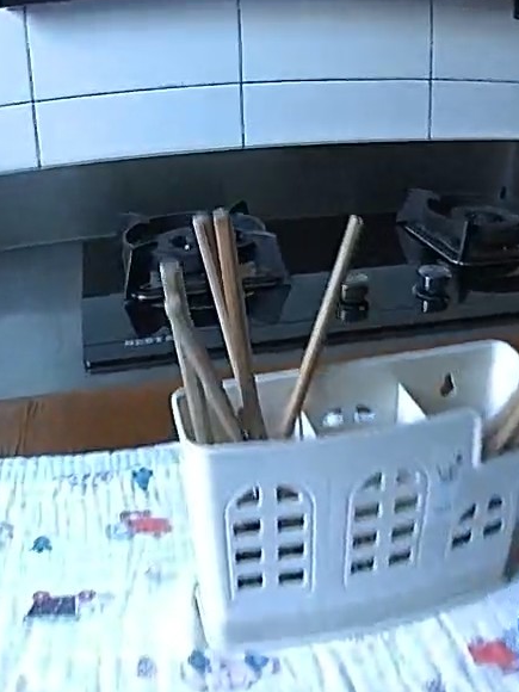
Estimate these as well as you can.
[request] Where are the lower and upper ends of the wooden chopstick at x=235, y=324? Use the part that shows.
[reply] x=254, y=440 and x=216, y=208
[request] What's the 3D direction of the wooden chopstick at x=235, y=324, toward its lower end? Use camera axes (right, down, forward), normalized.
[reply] (0.13, 0.87, 0.47)
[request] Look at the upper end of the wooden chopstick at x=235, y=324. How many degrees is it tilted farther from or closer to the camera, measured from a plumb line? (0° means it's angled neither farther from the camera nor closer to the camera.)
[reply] 3 degrees closer.
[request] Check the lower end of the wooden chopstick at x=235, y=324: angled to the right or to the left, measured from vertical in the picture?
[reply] Right.
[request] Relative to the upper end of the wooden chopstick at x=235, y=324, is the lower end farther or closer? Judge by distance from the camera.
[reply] Farther.
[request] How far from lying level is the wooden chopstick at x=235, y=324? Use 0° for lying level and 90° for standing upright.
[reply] 84 degrees.
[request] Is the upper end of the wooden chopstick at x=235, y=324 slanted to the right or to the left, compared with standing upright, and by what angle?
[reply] 6 degrees left.
